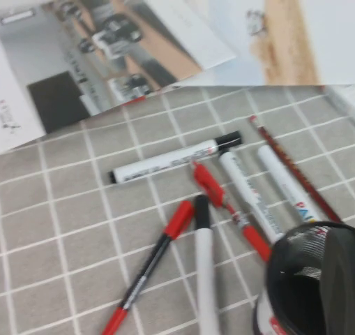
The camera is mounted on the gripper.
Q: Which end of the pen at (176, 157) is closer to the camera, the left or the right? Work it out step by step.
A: Ends: right (241, 136); left (110, 179)
Axis, left to right (right, down, forward): x=0.93, y=-0.31, z=0.18
Result: left
